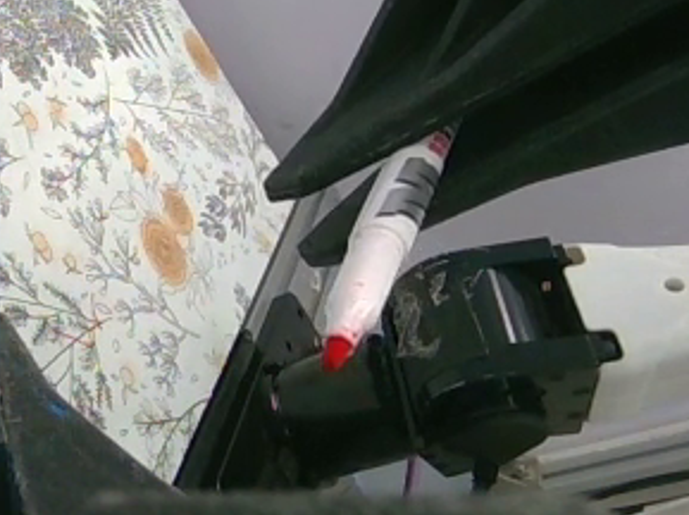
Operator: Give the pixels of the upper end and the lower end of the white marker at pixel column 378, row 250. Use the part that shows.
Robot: column 428, row 124 and column 329, row 371
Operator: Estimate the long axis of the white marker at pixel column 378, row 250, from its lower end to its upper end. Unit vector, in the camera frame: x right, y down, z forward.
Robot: [0.23, -0.55, 0.80]
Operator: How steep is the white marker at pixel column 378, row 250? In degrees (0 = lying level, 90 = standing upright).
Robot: 11 degrees
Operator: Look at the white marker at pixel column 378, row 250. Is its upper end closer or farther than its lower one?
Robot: farther
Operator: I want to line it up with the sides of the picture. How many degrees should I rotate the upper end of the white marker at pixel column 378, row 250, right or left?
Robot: turn it left by 22 degrees
